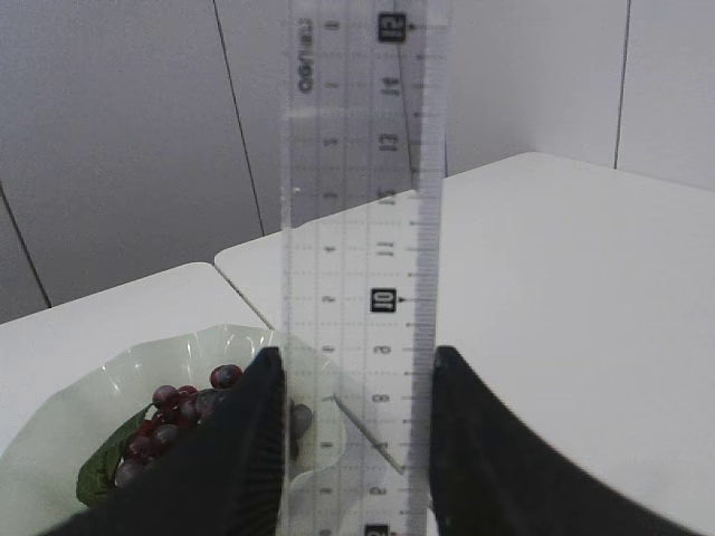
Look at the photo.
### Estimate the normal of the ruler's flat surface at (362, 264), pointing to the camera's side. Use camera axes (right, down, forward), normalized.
(0.00, 0.16, -0.99)

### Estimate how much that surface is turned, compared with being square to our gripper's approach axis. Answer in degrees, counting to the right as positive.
-1

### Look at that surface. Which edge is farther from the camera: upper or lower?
the lower edge

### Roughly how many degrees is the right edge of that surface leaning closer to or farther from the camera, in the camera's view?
0 degrees

